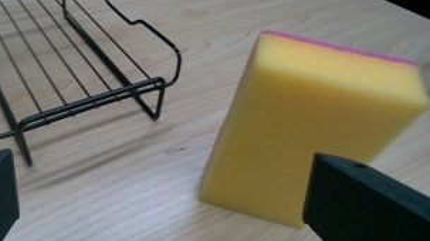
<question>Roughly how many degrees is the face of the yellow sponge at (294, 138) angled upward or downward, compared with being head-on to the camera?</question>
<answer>Downward by 43°</answer>
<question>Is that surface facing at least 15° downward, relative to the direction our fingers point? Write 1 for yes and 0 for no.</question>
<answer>1</answer>
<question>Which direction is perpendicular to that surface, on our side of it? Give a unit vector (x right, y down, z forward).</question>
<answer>x=-0.09, y=0.64, z=-0.76</answer>
